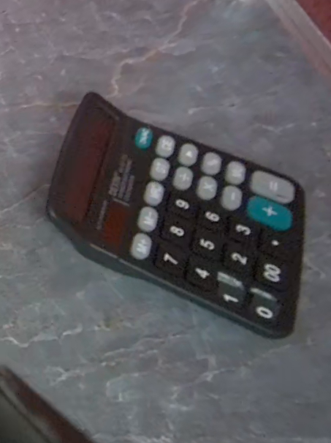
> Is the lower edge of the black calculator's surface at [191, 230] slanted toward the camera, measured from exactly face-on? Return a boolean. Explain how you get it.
Normal (right, down, forward): (0.46, -0.44, -0.77)
Result: True
